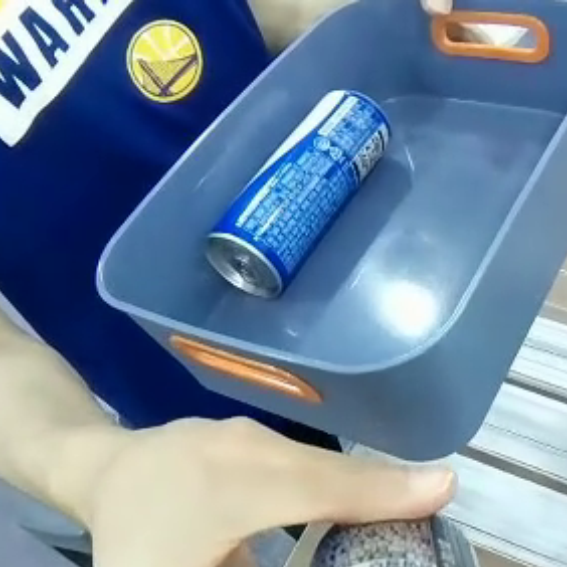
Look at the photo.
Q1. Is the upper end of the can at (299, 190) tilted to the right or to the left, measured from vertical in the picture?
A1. right

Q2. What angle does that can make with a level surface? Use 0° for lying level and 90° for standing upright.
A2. 3°

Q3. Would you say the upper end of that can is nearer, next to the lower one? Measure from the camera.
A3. no

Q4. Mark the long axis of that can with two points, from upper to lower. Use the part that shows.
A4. (373, 101) and (229, 282)

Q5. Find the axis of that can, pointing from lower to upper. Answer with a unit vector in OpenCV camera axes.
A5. [0.53, -0.75, 0.39]

